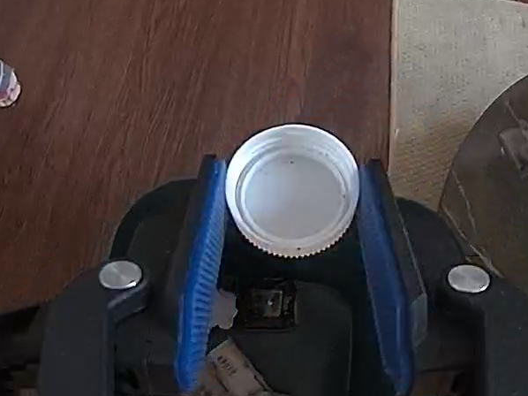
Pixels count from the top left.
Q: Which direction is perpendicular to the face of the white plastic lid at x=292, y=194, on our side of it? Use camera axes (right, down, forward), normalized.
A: x=-0.18, y=-0.23, z=-0.96
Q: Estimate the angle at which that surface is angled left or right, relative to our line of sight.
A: left by 8 degrees
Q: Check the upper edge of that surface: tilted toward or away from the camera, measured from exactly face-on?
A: away
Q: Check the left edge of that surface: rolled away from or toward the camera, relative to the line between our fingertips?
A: away
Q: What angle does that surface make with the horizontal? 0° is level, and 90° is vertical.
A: 13 degrees
